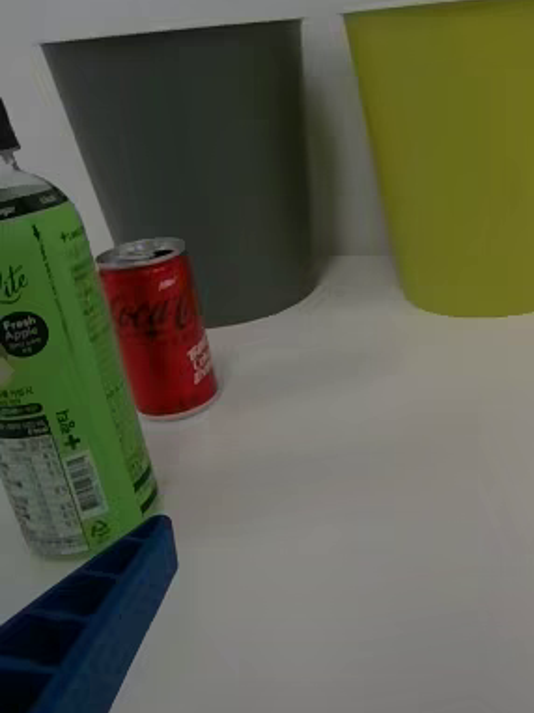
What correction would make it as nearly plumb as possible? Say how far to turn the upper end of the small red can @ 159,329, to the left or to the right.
0 deg.
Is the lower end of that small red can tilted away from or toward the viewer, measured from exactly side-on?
Away.
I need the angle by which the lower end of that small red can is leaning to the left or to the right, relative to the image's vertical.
Right by 15 deg.
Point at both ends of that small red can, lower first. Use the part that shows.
182,416 and 136,241
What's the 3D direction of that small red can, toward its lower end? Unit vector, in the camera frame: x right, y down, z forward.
(0.19, 0.90, 0.39)
